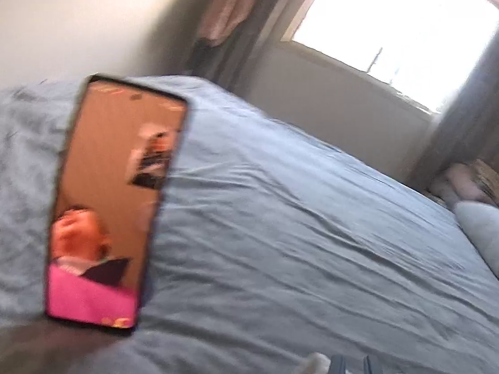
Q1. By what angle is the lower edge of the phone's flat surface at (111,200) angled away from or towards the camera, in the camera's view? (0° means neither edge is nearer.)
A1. Away from the camera by 11°.

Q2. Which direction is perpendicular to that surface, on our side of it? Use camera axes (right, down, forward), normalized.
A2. [0.31, 0.18, -0.93]

